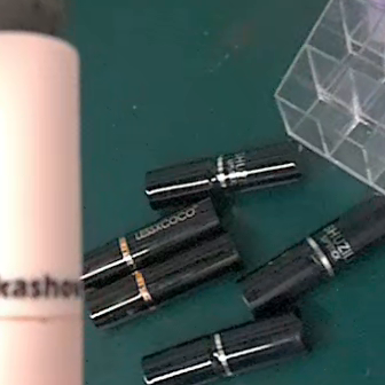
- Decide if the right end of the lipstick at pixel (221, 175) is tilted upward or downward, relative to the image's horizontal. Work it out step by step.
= Ends: right (302, 157); left (145, 192)
Result: up
